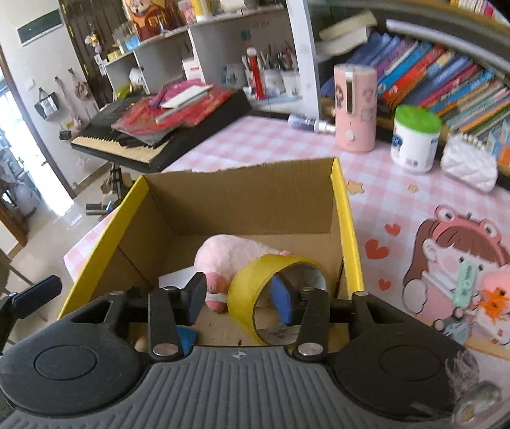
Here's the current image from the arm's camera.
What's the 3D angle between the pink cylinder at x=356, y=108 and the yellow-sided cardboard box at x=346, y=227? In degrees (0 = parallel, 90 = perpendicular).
90°

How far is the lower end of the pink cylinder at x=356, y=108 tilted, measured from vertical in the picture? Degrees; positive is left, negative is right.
-1

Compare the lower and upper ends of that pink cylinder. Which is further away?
lower

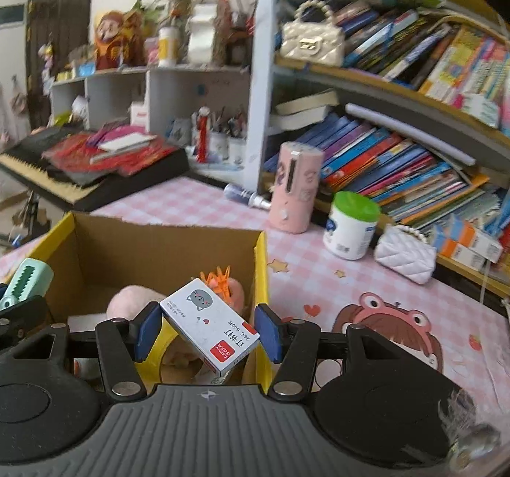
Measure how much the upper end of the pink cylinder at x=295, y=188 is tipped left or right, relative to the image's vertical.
11° right

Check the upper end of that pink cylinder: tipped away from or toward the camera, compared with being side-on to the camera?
toward

